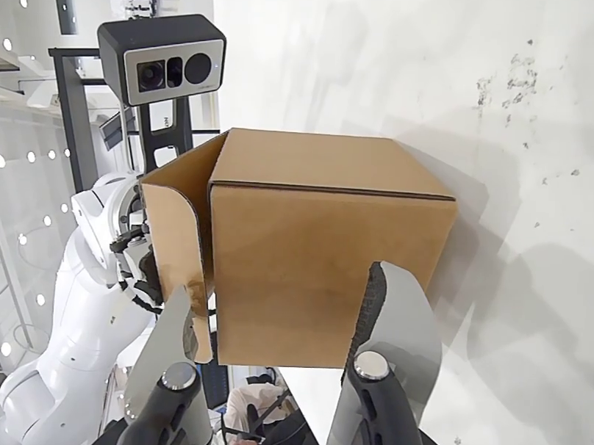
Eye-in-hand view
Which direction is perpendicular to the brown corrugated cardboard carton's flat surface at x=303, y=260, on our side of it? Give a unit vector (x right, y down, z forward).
[0.03, 0.39, -0.92]
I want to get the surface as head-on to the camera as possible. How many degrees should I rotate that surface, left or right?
turn it 3° left
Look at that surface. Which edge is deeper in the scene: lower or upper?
lower
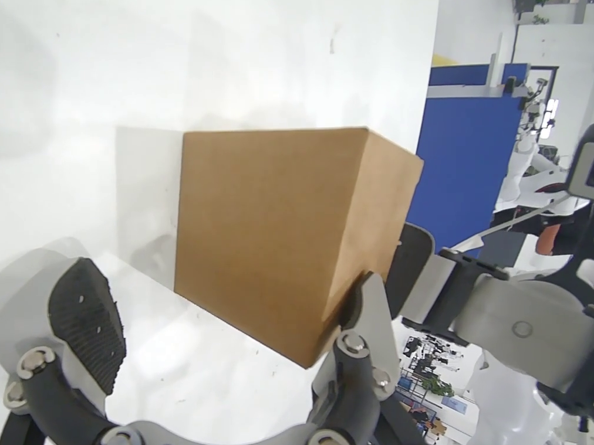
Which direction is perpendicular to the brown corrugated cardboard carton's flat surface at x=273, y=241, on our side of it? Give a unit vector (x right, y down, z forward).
[-0.40, 0.05, -0.92]
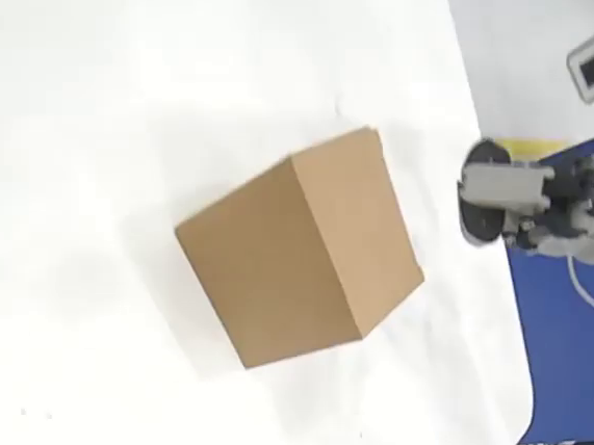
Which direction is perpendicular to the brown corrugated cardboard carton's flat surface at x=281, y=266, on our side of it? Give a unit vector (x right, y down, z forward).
[-0.46, 0.24, -0.86]
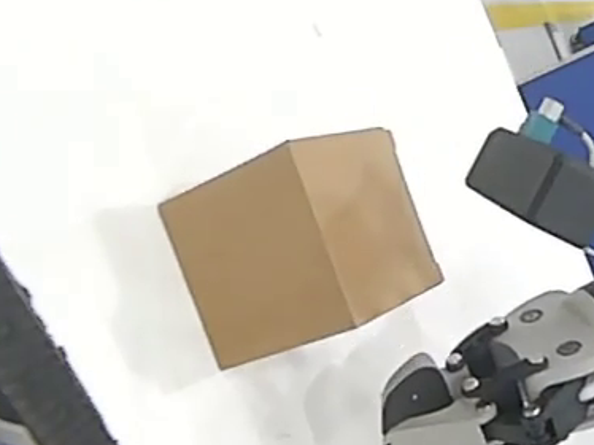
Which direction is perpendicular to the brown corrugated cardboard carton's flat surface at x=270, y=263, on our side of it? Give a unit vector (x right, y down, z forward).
[-0.55, 0.14, -0.82]
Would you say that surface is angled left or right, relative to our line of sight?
left
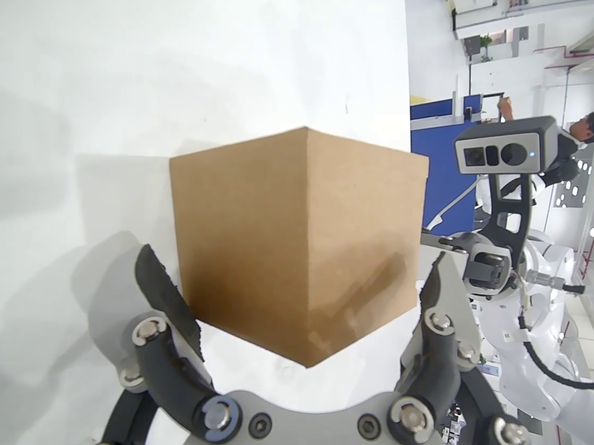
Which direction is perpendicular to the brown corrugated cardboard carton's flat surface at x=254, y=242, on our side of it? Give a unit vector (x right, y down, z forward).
[-0.57, 0.07, -0.82]
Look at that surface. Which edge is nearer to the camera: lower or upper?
upper
